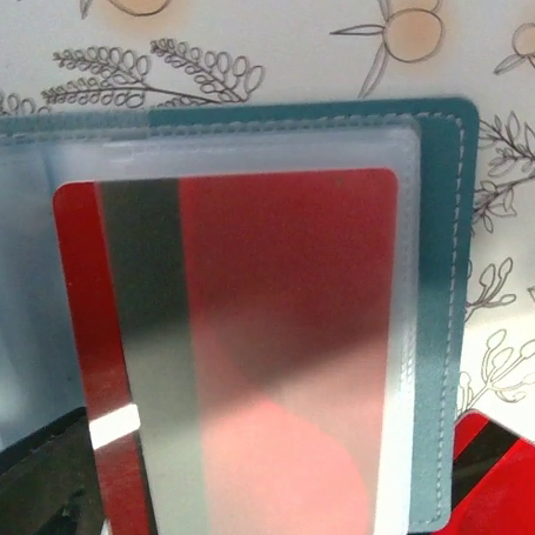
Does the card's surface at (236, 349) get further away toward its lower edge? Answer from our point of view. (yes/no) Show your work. Normal (right, down, forward): x=0.04, y=0.38, z=-0.93
Result: yes
